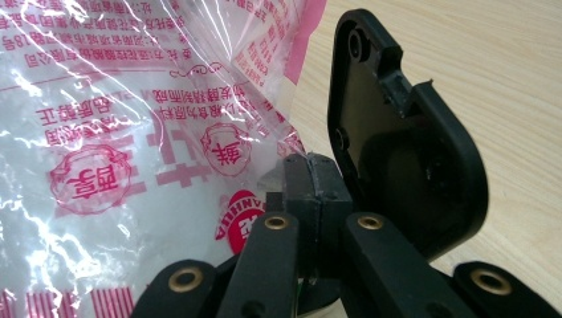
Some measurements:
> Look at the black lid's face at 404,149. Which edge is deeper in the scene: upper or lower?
Lower
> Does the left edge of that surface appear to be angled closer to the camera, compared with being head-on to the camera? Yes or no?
No
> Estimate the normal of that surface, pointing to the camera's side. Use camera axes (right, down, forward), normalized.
[-0.96, 0.28, -0.04]
